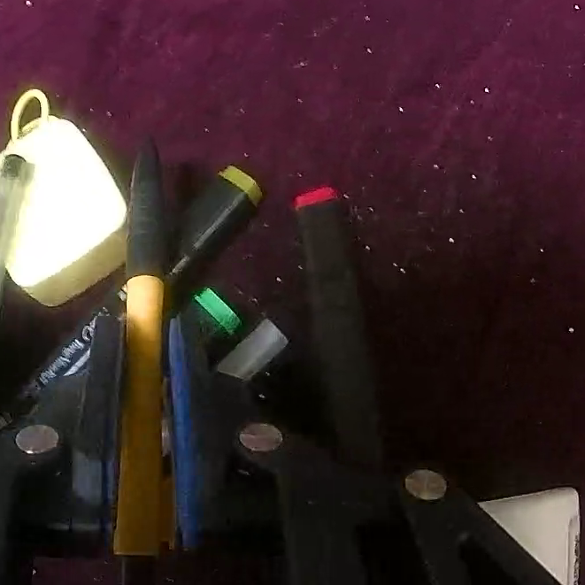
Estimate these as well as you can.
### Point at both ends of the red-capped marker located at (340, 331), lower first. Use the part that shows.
(362, 473) and (309, 190)

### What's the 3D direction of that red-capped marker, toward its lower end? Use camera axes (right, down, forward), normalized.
[0.15, 0.85, -0.50]

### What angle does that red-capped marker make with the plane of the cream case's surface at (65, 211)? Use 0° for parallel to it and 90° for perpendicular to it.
8 degrees

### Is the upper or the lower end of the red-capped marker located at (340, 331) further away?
The upper end

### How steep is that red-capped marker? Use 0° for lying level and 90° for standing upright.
4 degrees

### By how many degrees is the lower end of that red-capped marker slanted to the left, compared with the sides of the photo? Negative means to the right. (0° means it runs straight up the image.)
-10

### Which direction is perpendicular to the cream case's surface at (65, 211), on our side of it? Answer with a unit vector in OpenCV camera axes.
[-0.14, -0.35, -0.93]

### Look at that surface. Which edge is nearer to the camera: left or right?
The right edge

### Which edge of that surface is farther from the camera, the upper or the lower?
The upper edge

